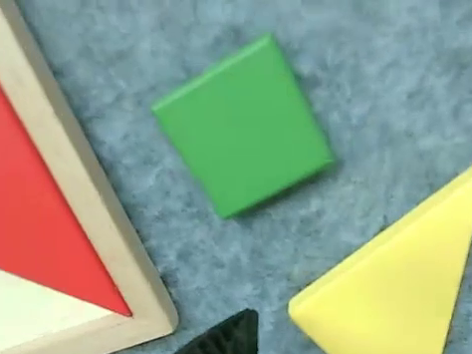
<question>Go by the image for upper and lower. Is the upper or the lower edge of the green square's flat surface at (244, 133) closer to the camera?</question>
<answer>upper</answer>
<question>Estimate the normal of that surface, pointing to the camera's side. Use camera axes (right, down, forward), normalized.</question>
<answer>(-0.13, 0.27, -0.95)</answer>
